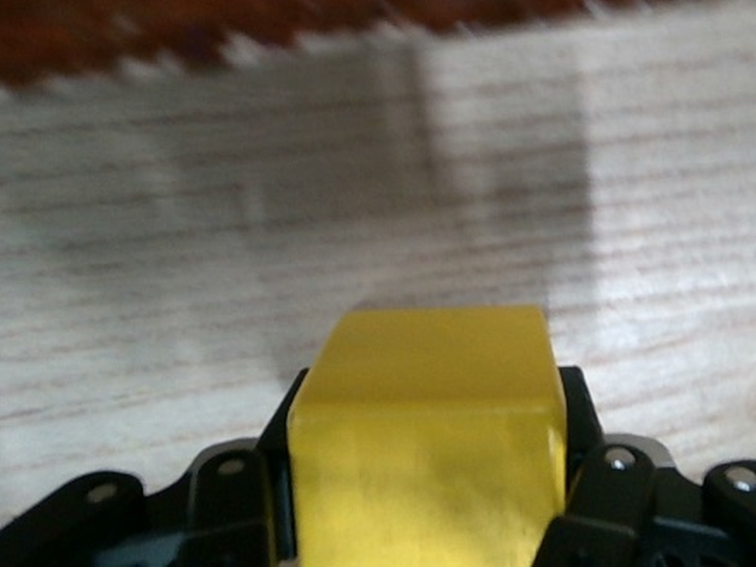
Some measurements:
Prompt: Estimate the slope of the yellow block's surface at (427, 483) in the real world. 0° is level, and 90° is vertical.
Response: 4 degrees

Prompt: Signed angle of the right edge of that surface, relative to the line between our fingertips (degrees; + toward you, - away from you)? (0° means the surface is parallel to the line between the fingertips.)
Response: -3

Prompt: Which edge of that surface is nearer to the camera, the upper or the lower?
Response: upper

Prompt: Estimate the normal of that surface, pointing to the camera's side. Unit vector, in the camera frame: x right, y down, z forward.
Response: x=-0.09, y=0.28, z=-0.96

